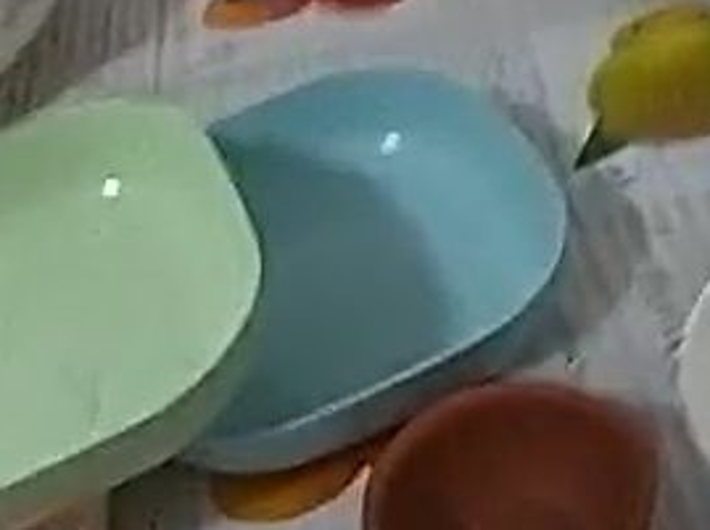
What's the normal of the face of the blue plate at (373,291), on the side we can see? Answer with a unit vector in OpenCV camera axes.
(-0.22, -0.71, -0.67)

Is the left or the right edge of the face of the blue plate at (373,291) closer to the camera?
right

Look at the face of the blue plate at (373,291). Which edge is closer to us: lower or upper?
lower

